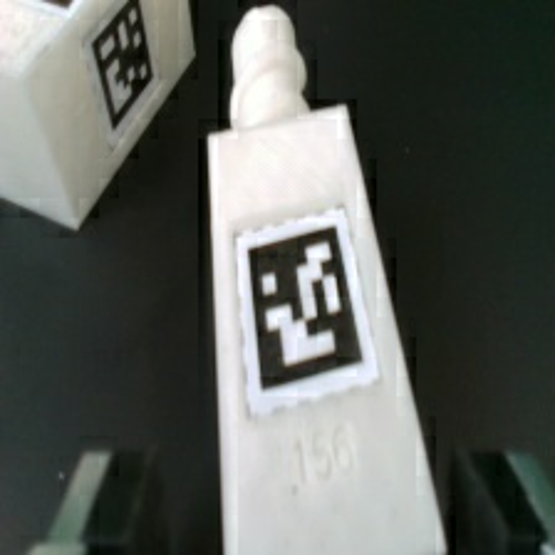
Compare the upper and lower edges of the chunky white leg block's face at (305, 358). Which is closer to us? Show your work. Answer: Normal (right, down, forward): x=-0.03, y=-0.61, z=-0.79
Result: Lower
